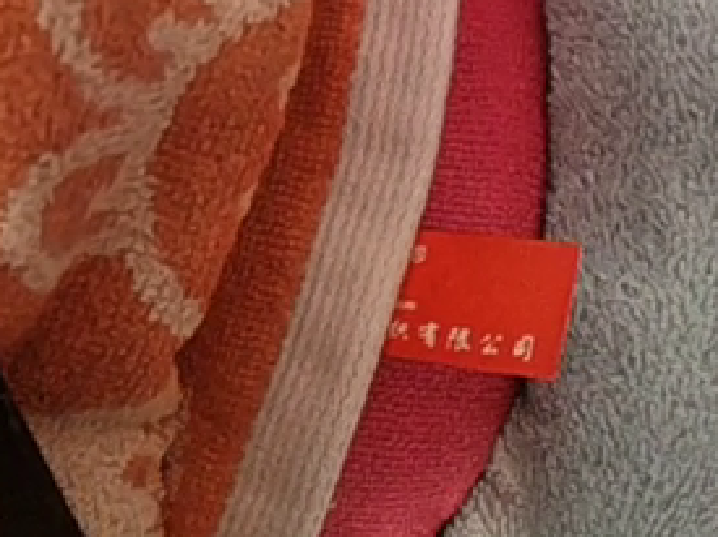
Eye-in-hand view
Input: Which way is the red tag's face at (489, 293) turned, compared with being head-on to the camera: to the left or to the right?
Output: Left.
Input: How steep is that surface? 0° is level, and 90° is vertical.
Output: 18 degrees.
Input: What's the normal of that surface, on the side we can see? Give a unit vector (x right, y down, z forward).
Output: [-0.31, -0.06, -0.95]
